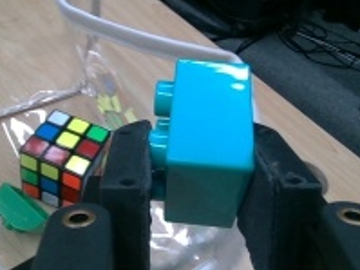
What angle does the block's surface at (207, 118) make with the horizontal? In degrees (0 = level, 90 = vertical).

14 degrees

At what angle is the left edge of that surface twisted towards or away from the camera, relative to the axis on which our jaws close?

away from the camera by 3 degrees

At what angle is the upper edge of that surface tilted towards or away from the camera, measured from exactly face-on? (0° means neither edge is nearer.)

away from the camera by 41 degrees

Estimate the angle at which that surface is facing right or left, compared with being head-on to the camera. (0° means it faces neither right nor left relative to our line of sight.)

right by 3 degrees

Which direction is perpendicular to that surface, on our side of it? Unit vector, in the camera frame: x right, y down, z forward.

[-0.01, -0.63, -0.78]

